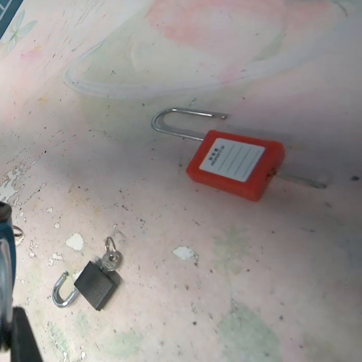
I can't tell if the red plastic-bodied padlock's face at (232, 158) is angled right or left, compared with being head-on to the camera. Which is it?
left

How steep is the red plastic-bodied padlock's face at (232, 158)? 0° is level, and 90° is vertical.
1°

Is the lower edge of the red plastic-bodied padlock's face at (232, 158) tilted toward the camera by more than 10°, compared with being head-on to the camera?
yes

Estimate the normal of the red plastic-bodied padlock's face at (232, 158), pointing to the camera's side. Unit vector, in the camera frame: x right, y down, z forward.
[-0.27, -0.37, -0.89]

